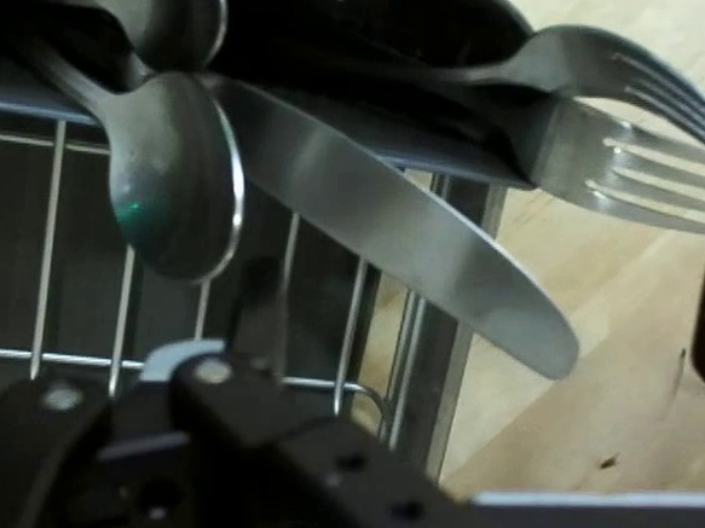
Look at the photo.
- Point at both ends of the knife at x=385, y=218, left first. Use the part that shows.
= x=197, y=81 and x=579, y=359
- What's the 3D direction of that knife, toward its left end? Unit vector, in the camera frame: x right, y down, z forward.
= (-0.77, -0.58, 0.27)
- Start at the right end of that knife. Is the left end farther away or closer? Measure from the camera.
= Farther away
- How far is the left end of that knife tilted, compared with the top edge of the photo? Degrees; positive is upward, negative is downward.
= 36
